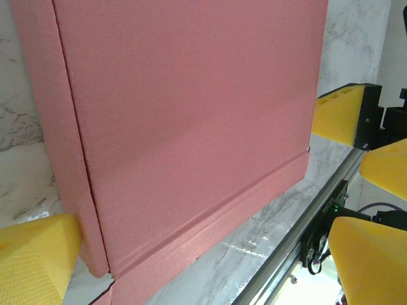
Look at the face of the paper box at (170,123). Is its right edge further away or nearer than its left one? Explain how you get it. Normal (right, down, forward): (0.69, 0.24, -0.68)
Result: Further away
